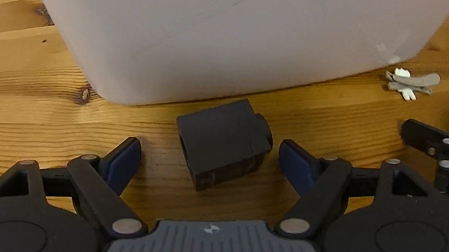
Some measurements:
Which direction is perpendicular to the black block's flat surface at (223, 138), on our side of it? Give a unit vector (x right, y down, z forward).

[0.07, -0.43, -0.90]

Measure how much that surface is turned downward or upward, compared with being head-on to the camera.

23° upward

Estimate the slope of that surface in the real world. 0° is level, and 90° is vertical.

1°

